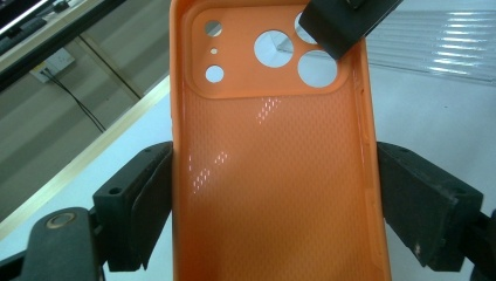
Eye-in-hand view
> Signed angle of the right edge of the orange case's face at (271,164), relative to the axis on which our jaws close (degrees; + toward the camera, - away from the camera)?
0
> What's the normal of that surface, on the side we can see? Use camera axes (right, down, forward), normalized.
[0.00, -0.12, -0.99]
